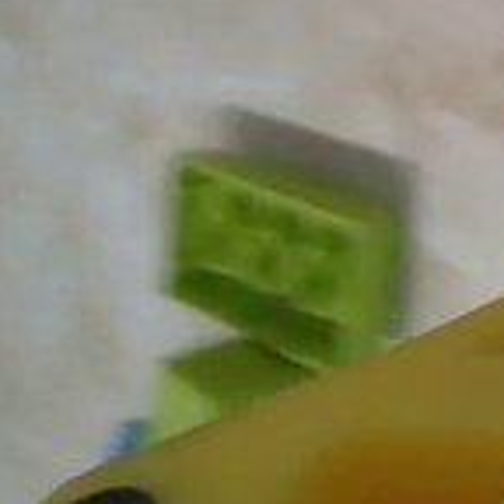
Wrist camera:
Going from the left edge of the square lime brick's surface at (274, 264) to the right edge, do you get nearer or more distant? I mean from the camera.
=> nearer
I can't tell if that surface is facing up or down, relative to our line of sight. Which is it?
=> down
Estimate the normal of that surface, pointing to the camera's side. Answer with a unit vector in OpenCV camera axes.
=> (-0.82, 0.14, -0.55)
